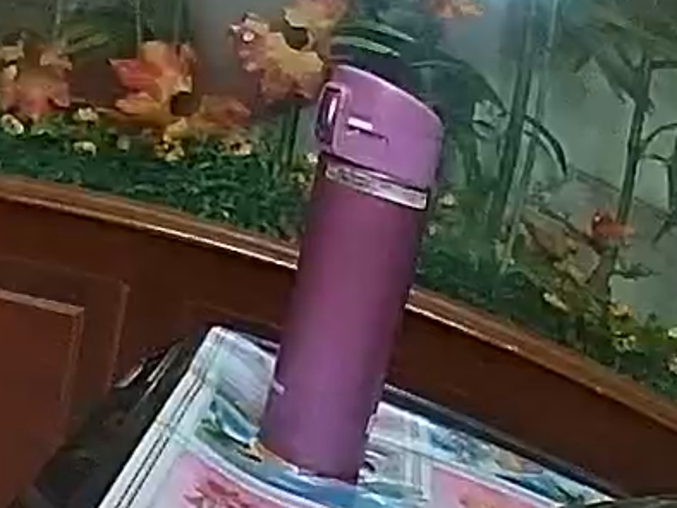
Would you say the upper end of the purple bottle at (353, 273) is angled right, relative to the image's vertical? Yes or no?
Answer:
Yes.
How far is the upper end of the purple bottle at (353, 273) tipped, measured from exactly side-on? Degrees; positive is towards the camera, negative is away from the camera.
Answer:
10
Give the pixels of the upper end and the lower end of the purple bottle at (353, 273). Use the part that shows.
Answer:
(389, 72) and (304, 474)
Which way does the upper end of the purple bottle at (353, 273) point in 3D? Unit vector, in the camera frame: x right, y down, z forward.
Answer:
(0.25, -0.96, -0.15)
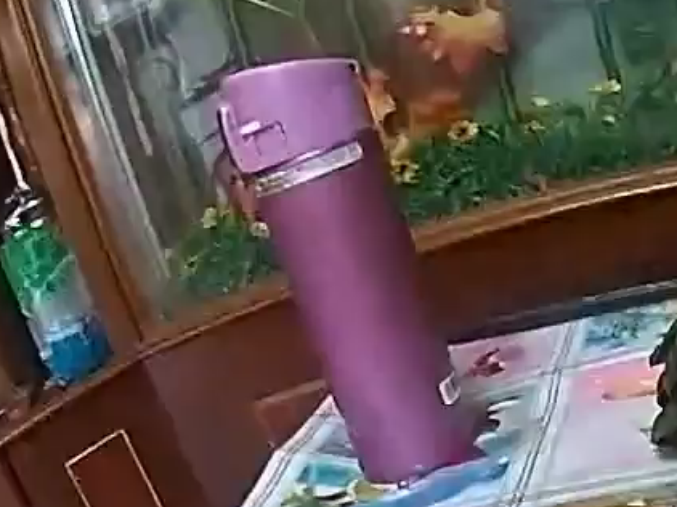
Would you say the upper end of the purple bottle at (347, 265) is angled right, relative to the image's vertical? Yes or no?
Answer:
No.
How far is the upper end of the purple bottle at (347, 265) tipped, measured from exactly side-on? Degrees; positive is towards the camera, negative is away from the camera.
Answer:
10
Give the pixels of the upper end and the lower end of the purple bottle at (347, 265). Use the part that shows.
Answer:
(276, 55) and (427, 476)
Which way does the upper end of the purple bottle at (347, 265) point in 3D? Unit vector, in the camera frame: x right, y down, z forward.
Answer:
(-0.36, -0.92, -0.15)
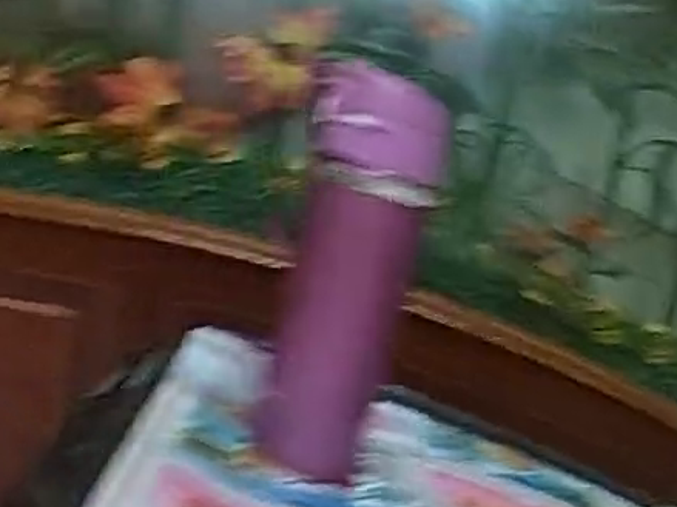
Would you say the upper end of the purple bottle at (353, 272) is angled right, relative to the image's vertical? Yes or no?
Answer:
Yes.
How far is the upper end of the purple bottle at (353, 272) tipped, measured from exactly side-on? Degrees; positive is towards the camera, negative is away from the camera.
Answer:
10
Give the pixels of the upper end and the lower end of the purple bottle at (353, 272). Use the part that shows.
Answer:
(410, 77) and (288, 470)
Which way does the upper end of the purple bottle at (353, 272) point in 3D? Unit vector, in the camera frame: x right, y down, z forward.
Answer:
(0.31, -0.94, -0.15)
